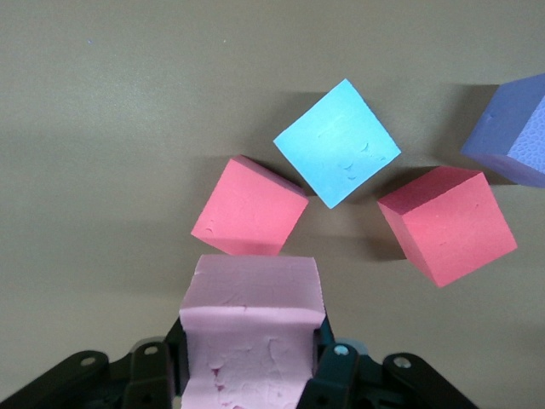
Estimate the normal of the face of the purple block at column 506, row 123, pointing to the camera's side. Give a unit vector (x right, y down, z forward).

(-0.90, -0.42, -0.05)

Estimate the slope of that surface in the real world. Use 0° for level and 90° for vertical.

89 deg

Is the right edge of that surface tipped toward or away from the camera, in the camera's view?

toward

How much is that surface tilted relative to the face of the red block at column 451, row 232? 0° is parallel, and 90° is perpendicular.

90 deg

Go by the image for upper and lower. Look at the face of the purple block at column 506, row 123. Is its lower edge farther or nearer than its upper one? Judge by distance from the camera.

nearer

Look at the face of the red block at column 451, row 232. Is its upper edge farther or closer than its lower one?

closer

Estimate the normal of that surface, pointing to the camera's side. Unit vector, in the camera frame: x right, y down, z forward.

(-0.02, 0.18, -0.98)

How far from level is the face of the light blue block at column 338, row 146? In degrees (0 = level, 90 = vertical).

1 deg

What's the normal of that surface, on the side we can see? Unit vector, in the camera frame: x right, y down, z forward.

(-0.02, 0.18, -0.98)

